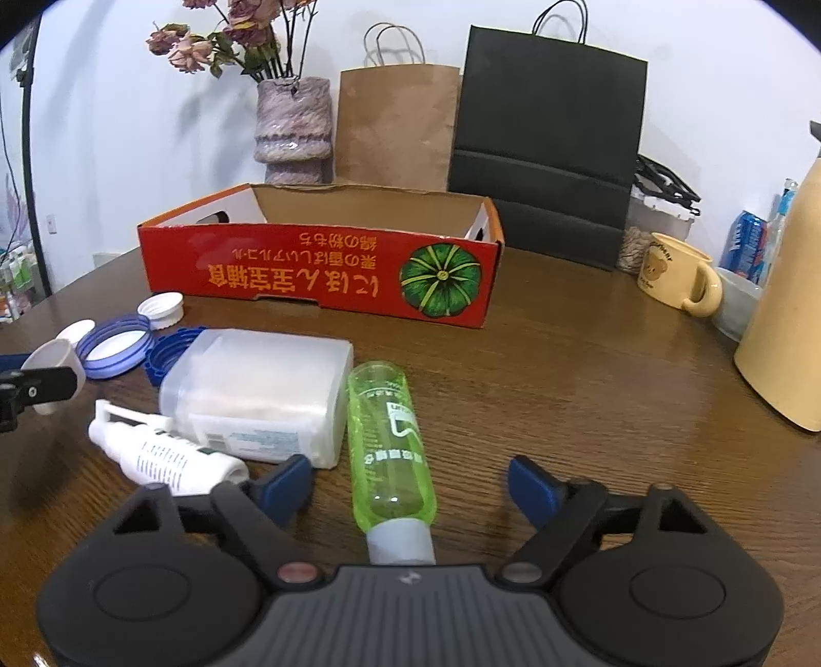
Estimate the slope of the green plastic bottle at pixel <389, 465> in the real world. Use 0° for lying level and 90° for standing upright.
4°
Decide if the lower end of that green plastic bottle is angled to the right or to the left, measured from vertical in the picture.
right
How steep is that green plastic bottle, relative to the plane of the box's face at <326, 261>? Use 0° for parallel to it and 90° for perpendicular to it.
73°
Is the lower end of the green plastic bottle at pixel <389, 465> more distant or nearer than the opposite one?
nearer
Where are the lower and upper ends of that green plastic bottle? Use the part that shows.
<406, 568> and <375, 361>
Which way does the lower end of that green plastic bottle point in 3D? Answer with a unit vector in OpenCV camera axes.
(0.15, 0.56, -0.81)
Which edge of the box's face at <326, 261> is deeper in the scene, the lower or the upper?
the lower edge
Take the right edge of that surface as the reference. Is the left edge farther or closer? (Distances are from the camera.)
farther
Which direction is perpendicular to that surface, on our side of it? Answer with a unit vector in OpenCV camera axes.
(-0.15, 0.52, -0.84)
